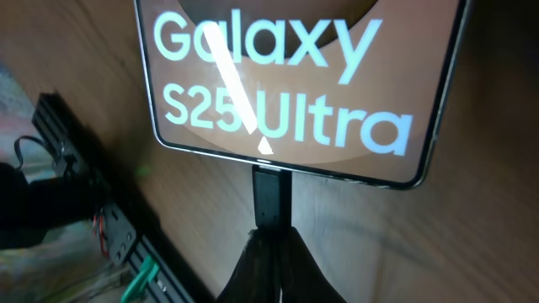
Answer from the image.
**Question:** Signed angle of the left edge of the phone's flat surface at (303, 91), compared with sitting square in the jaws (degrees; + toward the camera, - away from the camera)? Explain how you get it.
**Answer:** Normal (right, down, forward): [-0.31, 0.33, -0.89]
Line between the fingertips: [1.00, 0.01, 0.00]
Result: -18

